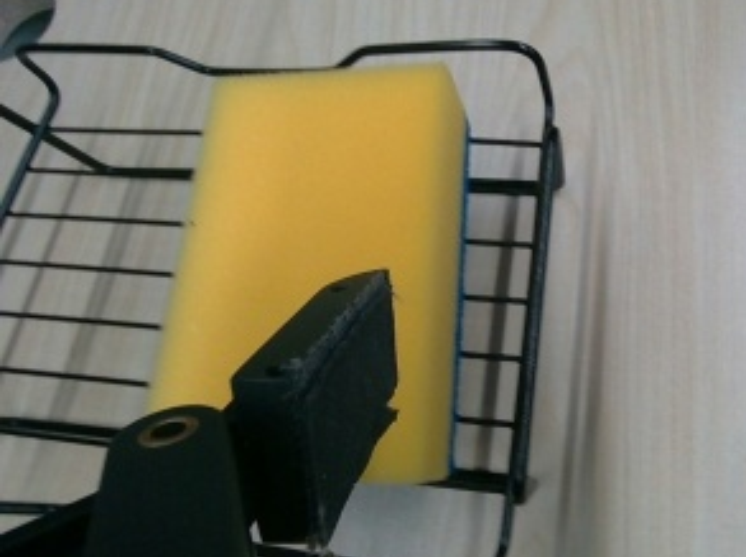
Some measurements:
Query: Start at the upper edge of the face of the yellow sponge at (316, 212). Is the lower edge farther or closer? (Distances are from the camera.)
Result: Closer.
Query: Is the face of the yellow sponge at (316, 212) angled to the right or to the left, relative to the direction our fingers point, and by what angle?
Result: Left by 6°.
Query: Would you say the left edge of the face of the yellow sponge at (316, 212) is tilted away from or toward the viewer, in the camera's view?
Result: Away.
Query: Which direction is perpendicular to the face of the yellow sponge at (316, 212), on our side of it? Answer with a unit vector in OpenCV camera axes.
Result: x=-0.36, y=-0.24, z=-0.90
